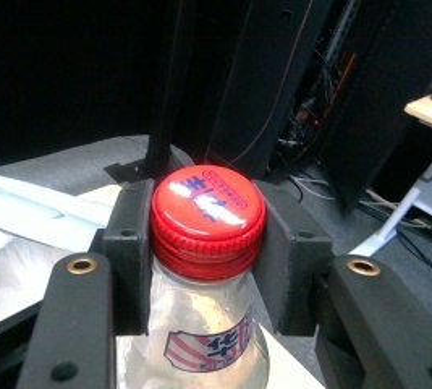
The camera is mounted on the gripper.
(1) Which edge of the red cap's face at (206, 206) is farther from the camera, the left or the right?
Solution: right
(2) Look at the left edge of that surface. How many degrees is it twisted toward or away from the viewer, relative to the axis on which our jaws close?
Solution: toward by 1 deg
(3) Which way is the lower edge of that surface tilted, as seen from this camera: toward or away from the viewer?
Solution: toward
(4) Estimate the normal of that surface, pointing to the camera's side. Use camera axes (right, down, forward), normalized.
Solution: x=0.11, y=-0.79, z=-0.61
